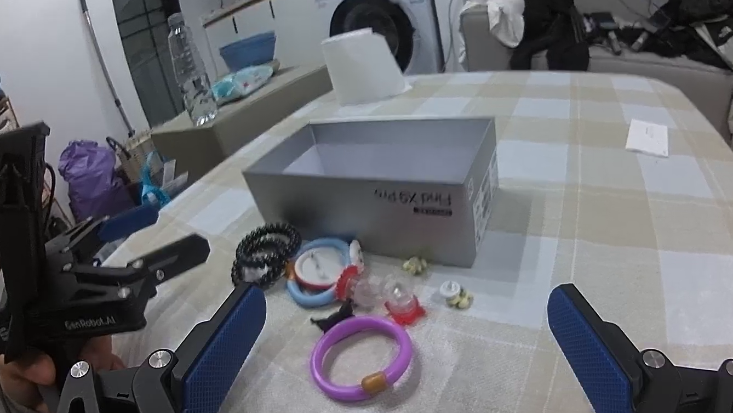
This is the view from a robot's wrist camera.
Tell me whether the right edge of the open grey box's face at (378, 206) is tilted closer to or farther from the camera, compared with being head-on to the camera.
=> Closer.
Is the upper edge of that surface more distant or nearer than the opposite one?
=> Nearer.
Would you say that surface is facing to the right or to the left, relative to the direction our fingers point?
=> Left.
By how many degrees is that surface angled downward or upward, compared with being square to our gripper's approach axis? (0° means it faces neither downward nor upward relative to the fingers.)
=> Down by 21°.
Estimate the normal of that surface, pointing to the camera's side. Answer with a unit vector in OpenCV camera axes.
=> [-0.47, 0.57, -0.67]
